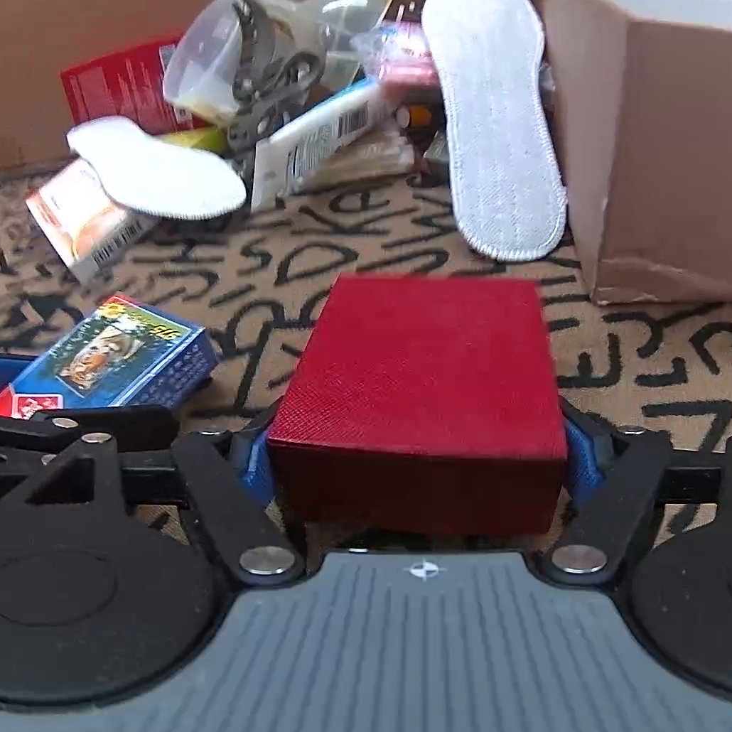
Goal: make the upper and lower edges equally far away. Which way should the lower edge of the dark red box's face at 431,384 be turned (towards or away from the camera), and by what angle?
turn it 46° away from the camera
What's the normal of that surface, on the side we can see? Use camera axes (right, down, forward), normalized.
(-0.09, -0.75, -0.66)
